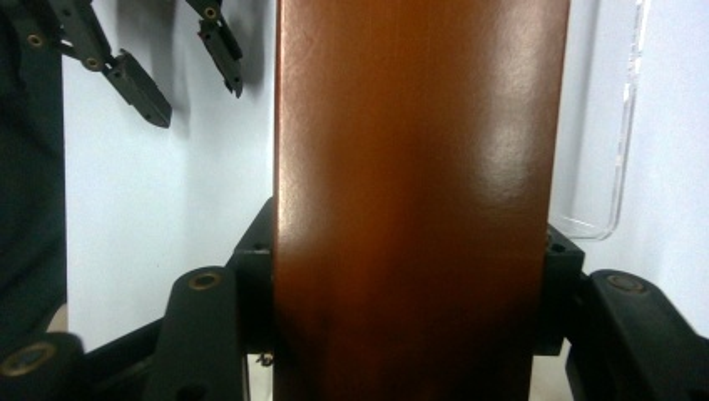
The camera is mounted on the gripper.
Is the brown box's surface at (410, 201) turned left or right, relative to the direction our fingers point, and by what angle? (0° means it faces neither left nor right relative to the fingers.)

2 degrees left

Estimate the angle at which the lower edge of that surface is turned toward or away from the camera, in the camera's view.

9 degrees away

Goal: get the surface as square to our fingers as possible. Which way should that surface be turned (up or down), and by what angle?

turn it 9 degrees down

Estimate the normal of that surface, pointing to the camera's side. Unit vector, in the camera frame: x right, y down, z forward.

[-0.02, 0.15, -0.99]

